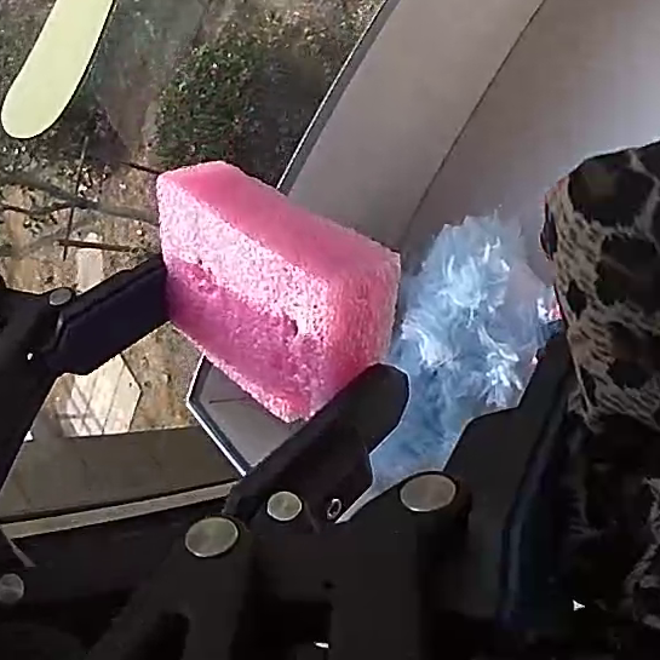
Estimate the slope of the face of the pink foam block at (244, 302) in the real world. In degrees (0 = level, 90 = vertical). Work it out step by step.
Normal (right, down, forward): [-0.71, 0.34, -0.62]
Up: [-0.64, 0.02, -0.77]
Result: 20 degrees
